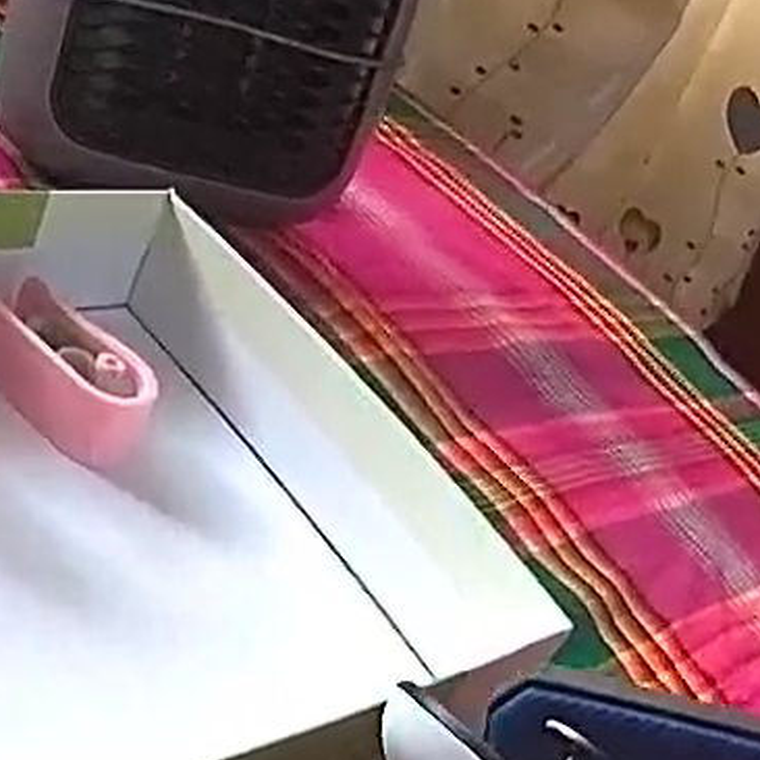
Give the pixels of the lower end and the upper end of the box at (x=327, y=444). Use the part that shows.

(x=515, y=675) and (x=126, y=223)

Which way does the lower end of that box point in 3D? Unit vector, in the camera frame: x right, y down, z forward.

(0.62, 0.64, -0.46)

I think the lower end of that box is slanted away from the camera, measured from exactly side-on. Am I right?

nope

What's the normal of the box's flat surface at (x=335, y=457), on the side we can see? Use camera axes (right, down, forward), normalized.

(-0.65, 0.09, -0.75)

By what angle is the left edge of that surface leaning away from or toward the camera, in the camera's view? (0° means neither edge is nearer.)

43° away

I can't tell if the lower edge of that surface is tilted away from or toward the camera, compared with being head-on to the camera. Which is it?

away

